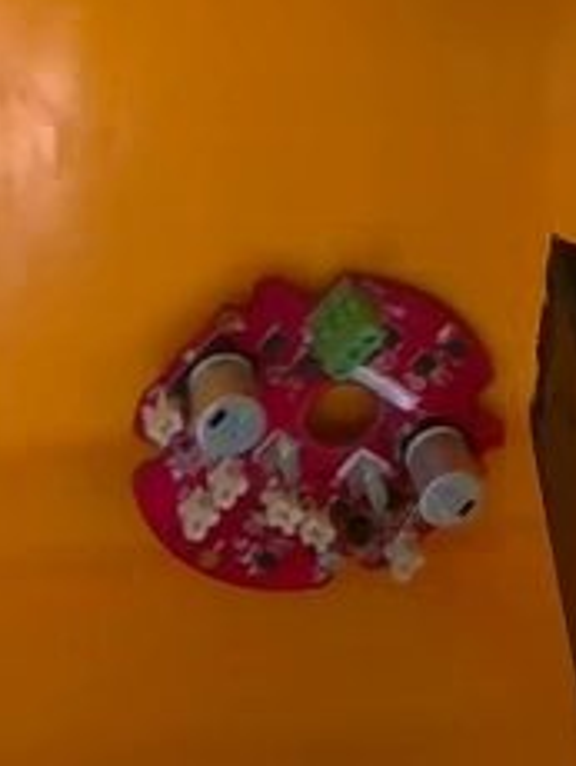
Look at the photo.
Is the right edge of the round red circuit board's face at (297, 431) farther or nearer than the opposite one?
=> farther
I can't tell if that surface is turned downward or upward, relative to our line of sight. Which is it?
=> down
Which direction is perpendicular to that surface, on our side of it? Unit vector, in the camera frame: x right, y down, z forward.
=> x=0.22, y=0.66, z=-0.72
